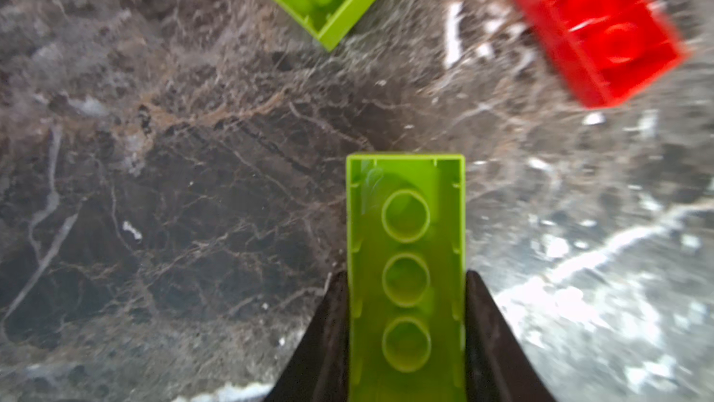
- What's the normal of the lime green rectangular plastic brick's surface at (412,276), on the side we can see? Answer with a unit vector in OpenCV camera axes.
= (-0.15, 0.15, -0.98)
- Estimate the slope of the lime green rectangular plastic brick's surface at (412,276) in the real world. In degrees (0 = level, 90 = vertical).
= 2°.
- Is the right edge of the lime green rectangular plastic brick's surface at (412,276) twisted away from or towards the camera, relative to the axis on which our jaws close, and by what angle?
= Towards the camera by 1°.
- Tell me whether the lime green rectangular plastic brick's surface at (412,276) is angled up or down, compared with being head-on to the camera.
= Down.
